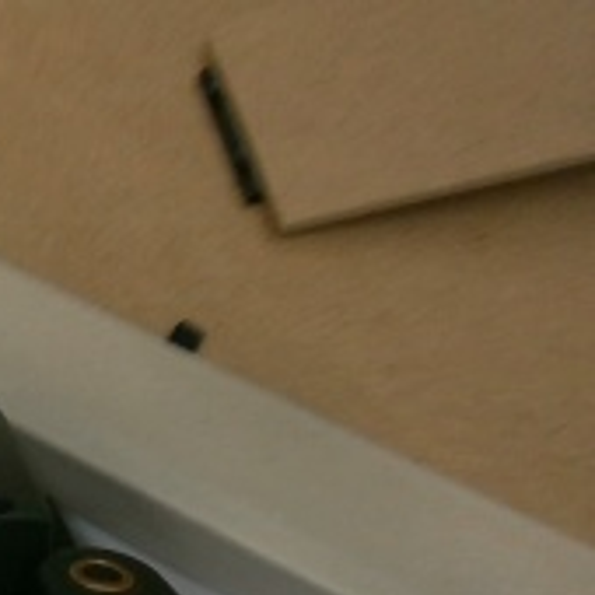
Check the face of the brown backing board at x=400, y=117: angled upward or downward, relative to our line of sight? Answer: upward
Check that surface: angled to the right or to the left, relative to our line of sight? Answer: to the right
